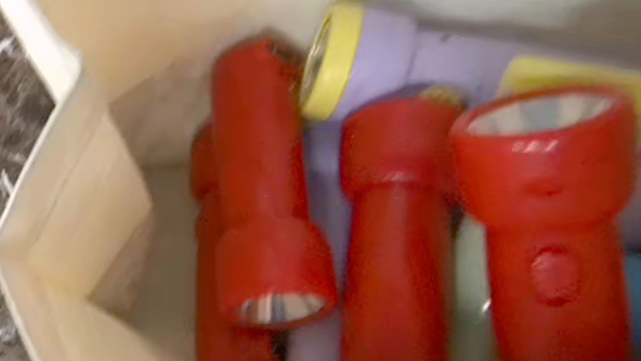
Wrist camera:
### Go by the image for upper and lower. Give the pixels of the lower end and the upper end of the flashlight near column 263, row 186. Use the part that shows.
column 281, row 329 and column 245, row 43

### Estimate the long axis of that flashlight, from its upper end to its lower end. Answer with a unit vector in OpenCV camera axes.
(0.15, 0.84, -0.52)

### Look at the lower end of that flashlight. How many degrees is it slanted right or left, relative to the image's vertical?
7° right

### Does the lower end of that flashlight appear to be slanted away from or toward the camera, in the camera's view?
toward

